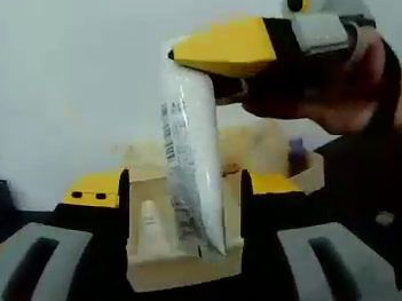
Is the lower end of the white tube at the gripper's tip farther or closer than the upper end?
Closer
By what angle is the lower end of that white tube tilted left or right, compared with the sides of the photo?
8° right
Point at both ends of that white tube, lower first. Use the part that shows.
(206, 257) and (177, 40)
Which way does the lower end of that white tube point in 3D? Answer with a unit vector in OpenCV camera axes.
x=0.14, y=0.98, z=-0.15
